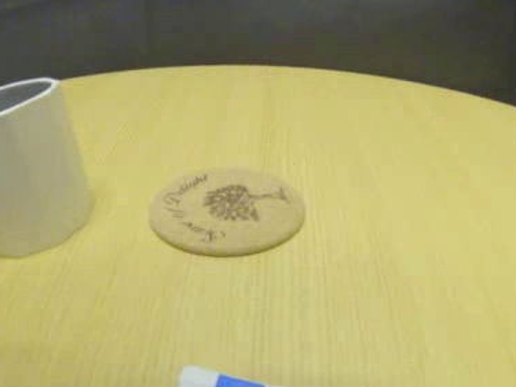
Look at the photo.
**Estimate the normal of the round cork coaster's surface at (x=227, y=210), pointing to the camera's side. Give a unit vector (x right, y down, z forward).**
[0.03, -0.81, -0.59]

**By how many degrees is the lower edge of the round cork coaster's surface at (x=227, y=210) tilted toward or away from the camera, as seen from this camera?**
51 degrees toward

